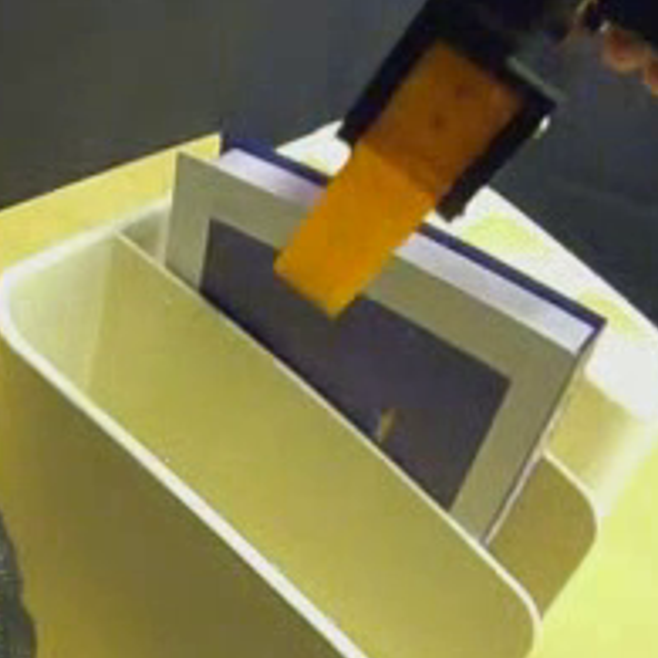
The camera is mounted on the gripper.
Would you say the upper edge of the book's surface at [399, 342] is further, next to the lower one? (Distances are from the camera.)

No.

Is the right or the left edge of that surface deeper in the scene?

Left.

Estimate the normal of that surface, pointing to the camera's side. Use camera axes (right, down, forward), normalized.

[-0.45, 0.42, -0.79]

